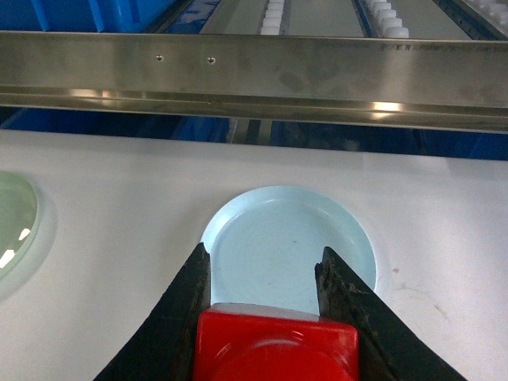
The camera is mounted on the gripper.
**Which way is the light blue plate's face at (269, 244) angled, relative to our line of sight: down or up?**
Up.

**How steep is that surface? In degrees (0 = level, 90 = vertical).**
1 degree.

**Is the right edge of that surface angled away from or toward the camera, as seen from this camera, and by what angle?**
Away from the camera by 3 degrees.

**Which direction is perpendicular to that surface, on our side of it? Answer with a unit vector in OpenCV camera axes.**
x=0.01, y=-0.62, z=-0.78

